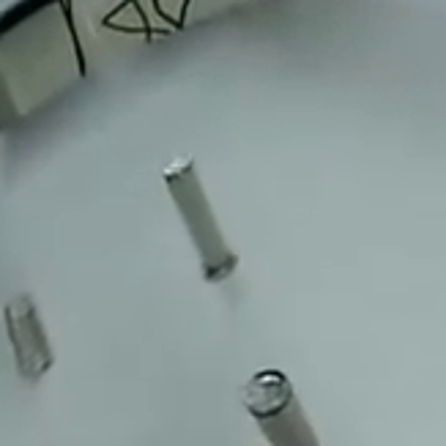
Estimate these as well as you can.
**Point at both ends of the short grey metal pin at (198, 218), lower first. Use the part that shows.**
(225, 275) and (173, 161)

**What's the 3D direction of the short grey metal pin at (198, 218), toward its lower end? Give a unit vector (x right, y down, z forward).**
x=0.33, y=0.74, z=0.59

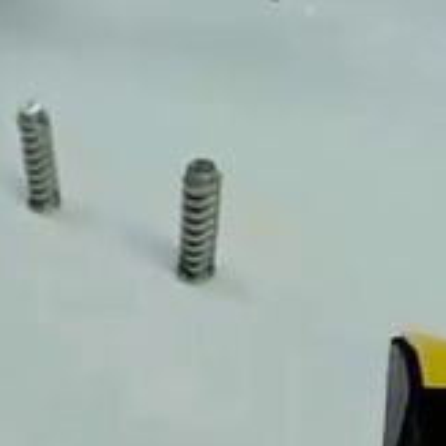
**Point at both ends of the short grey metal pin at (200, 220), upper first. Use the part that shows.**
(203, 159) and (195, 280)

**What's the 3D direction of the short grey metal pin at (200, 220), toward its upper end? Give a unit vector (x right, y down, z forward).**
x=0.06, y=-0.75, z=-0.66

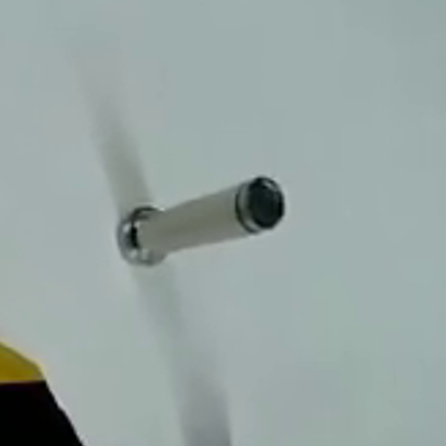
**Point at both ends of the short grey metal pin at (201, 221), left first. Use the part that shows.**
(118, 242) and (282, 197)

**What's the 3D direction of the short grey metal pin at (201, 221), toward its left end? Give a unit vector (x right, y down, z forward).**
x=-0.56, y=0.12, z=0.82

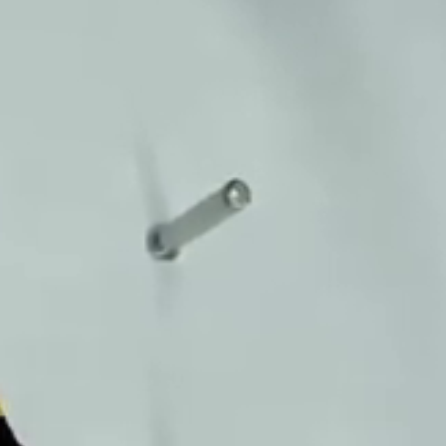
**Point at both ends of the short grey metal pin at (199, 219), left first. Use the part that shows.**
(149, 251) and (248, 186)

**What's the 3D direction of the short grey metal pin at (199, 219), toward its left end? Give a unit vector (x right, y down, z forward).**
x=-0.58, y=0.31, z=0.75

